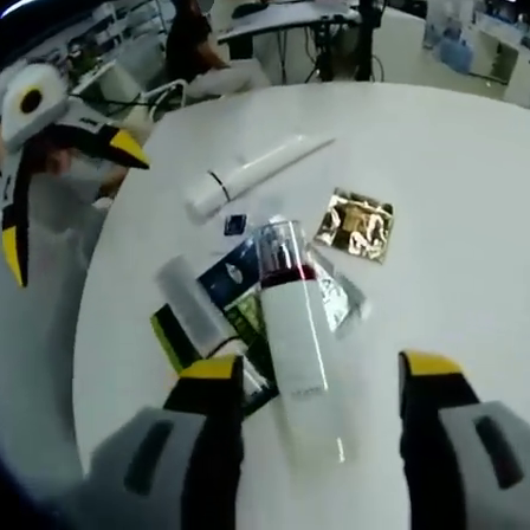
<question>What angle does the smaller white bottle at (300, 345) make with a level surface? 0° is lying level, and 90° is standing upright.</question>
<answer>3°</answer>
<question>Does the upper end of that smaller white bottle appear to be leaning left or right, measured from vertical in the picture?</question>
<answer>left</answer>
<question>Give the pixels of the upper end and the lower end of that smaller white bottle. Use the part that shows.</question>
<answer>(279, 221) and (328, 465)</answer>
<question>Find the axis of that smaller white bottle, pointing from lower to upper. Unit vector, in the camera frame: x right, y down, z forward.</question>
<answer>[-0.11, -0.90, 0.41]</answer>
